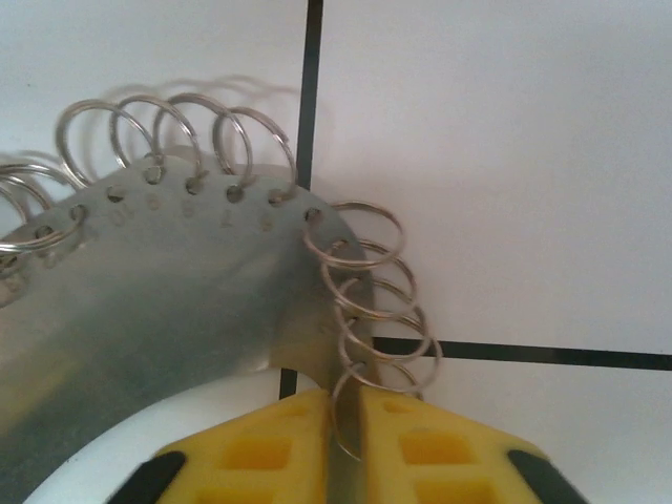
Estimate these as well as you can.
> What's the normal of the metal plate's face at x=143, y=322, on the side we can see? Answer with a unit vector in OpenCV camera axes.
x=0.05, y=-0.04, z=-1.00
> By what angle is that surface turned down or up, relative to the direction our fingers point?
28° up
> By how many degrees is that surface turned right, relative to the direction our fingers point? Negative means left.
4
